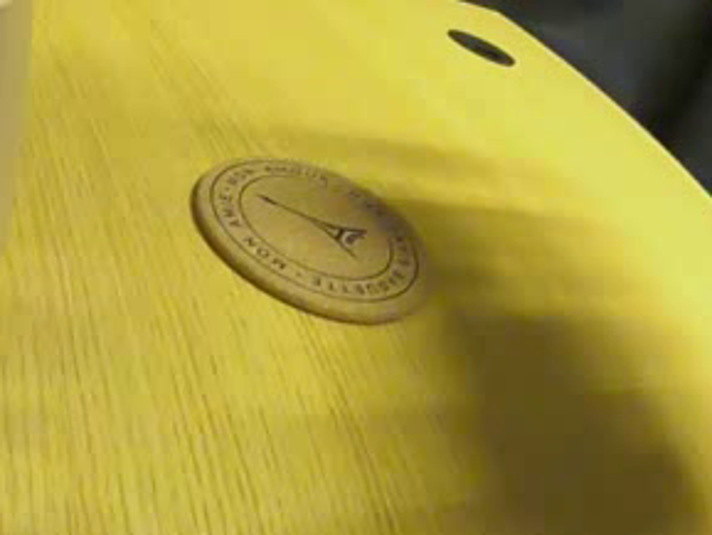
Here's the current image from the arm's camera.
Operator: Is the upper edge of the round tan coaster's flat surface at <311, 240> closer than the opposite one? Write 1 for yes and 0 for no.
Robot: 0
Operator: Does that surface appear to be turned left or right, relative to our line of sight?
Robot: Right
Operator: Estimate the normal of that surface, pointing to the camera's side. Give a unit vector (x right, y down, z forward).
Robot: [0.41, -0.71, -0.57]
